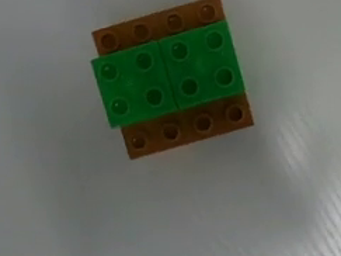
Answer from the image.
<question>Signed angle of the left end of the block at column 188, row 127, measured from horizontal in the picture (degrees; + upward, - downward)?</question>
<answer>-17</answer>
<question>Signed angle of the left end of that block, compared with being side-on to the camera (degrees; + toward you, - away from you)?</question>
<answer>-5</answer>
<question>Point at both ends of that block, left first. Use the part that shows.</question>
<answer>column 126, row 146 and column 250, row 108</answer>
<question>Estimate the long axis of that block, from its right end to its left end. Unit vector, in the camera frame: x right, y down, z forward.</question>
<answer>x=-0.95, y=0.30, z=0.11</answer>
